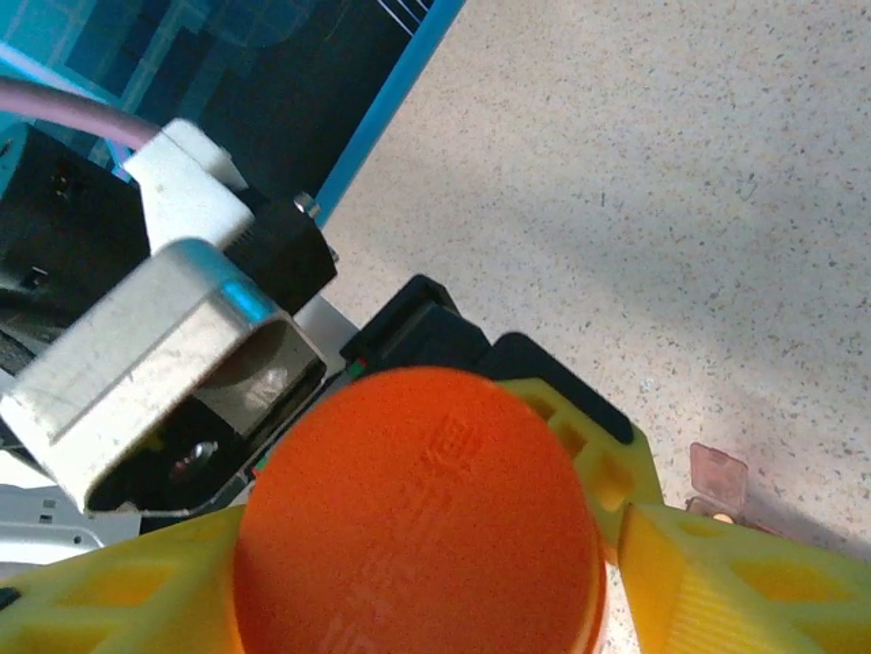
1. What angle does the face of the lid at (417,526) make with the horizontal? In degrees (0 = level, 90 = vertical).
37 degrees
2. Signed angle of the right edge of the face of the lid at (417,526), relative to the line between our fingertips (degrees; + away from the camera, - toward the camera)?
-2
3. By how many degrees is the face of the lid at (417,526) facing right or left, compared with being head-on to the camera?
4 degrees left
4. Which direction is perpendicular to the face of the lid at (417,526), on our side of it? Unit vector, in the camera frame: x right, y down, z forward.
[-0.04, -0.46, -0.89]
